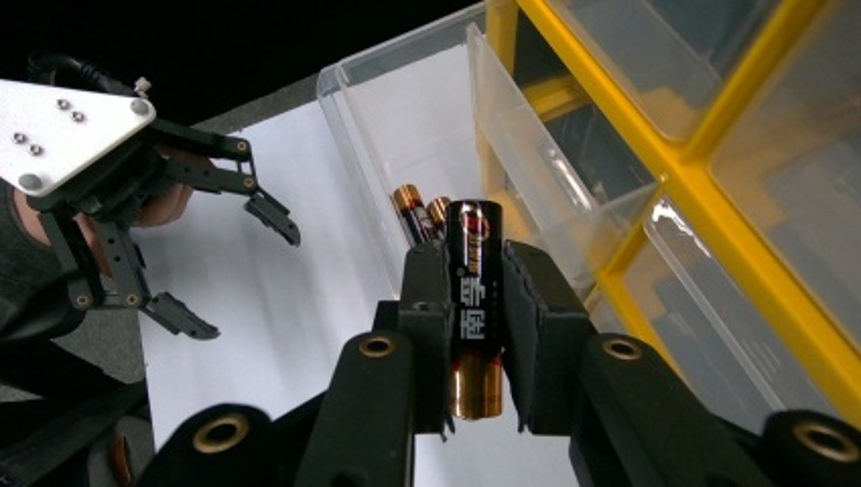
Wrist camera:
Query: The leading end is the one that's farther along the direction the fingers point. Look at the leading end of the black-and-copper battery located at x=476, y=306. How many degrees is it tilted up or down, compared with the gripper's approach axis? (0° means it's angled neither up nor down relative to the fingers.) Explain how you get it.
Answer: Ends: upper x=475, y=199; lower x=477, y=419
Axis, lower to upper (right, down, forward): x=0.02, y=-0.98, z=0.22
Fingers: x=-0.01, y=-0.29, z=0.96
Result: up by 60°
